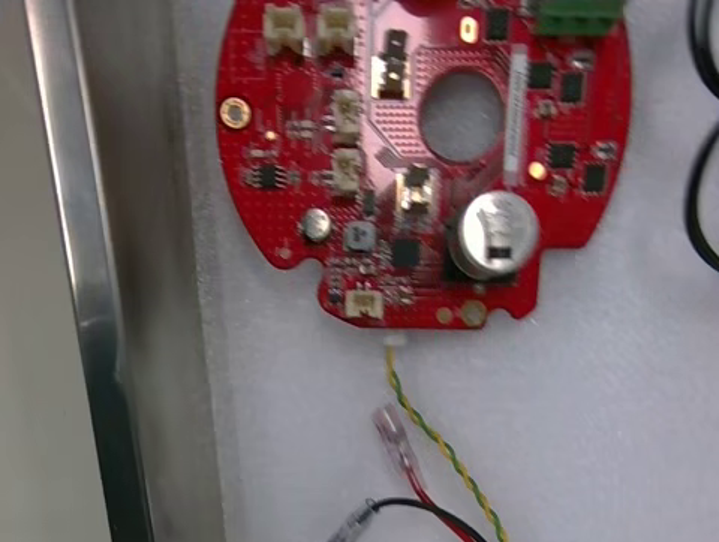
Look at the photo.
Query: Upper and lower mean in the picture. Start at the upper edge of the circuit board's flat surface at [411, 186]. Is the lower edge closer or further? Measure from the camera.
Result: Closer.
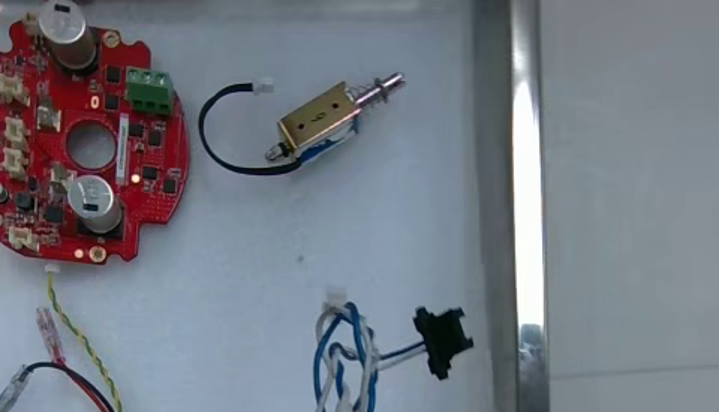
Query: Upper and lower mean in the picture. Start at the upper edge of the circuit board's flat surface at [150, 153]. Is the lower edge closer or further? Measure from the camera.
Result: Closer.
